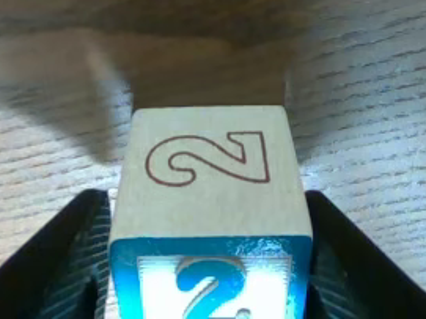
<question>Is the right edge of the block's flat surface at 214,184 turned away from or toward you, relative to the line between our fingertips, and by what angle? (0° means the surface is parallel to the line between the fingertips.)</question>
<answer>toward me by 2 degrees</answer>
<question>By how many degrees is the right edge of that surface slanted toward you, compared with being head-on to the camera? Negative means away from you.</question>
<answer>1</answer>
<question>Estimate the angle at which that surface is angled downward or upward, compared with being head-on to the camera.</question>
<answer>upward by 42 degrees</answer>
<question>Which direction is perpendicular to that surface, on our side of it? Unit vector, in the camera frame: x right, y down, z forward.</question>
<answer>(-0.02, -0.70, -0.71)</answer>
